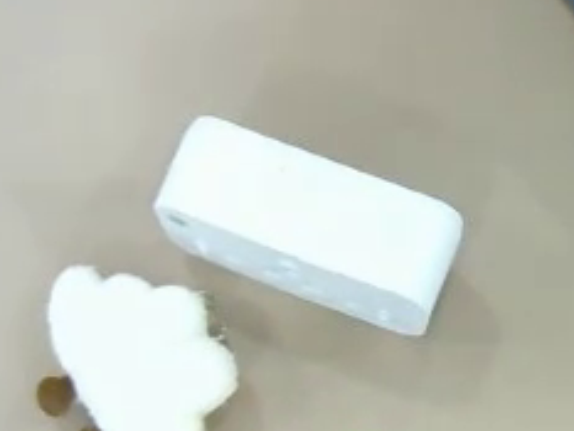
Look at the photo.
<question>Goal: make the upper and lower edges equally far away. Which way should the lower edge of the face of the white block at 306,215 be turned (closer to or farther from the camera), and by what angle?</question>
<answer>turn it 21 deg farther from the camera</answer>
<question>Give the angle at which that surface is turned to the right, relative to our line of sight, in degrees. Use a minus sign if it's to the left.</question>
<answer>-3</answer>
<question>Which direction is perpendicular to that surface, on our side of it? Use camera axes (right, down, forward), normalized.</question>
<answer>(-0.07, -0.35, -0.93)</answer>
